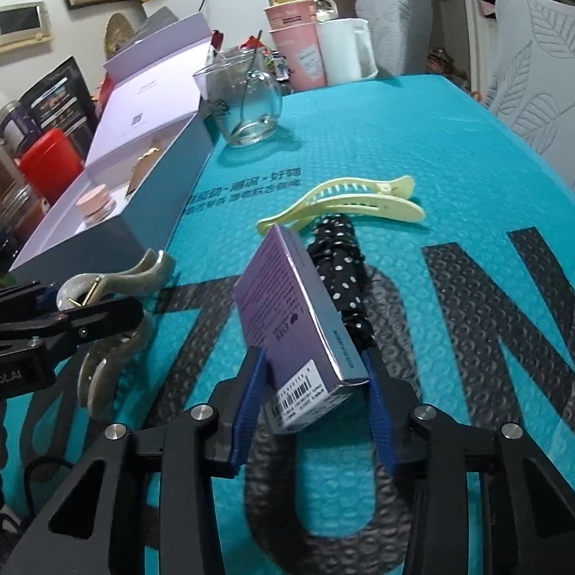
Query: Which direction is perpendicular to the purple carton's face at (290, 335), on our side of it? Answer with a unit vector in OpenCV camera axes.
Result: (-0.79, -0.18, -0.58)
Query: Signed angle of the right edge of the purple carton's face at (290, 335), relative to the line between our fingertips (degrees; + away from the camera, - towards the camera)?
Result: -48
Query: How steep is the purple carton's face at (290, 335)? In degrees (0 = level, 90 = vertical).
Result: 39°
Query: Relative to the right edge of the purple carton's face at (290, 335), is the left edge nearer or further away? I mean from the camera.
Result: further away
